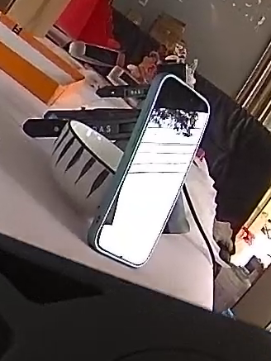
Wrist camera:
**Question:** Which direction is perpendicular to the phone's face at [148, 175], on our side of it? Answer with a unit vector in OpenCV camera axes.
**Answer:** (0.67, 0.22, -0.71)

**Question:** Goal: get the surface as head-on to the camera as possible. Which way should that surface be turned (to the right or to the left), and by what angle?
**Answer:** turn it 44° left

